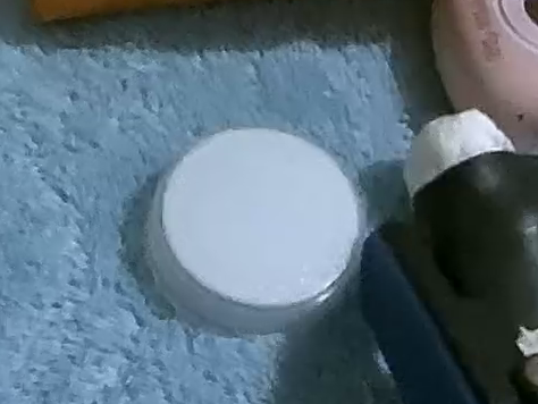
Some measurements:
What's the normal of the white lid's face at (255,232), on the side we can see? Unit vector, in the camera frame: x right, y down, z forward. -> [0.17, -0.48, -0.86]
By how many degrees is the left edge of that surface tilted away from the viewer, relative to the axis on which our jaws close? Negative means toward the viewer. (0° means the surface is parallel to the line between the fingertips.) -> -2
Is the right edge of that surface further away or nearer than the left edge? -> further away
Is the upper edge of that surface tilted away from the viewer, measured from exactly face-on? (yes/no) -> yes
